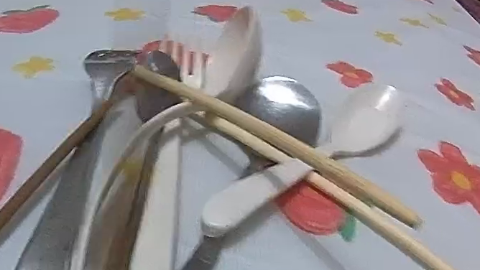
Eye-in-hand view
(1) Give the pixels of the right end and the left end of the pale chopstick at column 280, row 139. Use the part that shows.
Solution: column 419, row 225 and column 132, row 69
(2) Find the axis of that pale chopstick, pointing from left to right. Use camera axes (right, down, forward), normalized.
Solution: x=0.65, y=0.35, z=-0.67
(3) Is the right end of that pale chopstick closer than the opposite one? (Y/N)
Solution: Y
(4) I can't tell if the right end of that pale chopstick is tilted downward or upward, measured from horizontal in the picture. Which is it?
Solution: Downward
